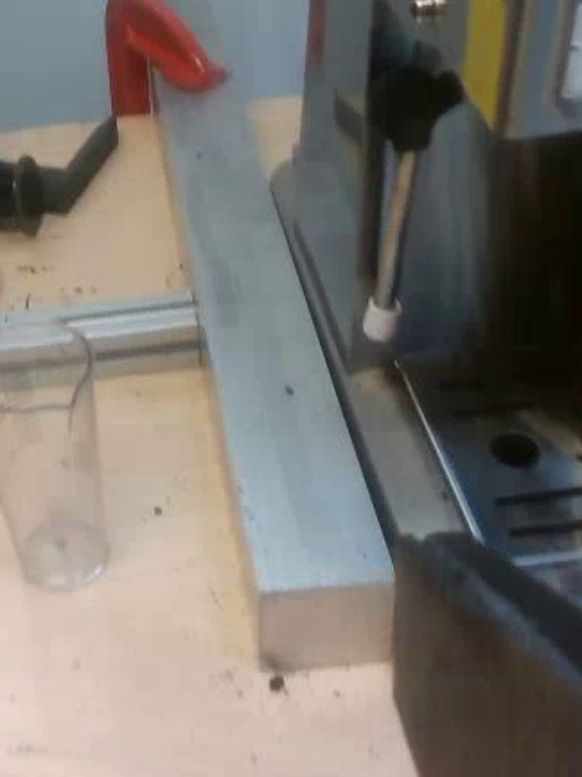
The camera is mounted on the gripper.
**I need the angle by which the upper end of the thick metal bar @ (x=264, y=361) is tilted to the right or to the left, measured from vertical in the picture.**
left by 15°

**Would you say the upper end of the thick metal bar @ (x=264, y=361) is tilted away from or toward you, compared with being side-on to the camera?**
away

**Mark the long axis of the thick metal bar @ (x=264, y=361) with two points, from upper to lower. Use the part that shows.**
(x=184, y=63) and (x=347, y=666)

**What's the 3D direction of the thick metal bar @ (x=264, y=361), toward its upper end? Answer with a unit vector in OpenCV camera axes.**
[-0.19, -0.67, 0.72]

